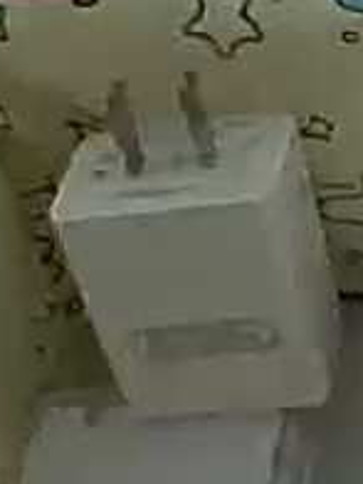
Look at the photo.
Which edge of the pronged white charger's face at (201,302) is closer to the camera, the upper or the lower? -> upper
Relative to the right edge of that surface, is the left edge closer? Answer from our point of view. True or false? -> false
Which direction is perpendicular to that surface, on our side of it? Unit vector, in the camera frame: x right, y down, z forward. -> [-0.19, 0.61, -0.77]
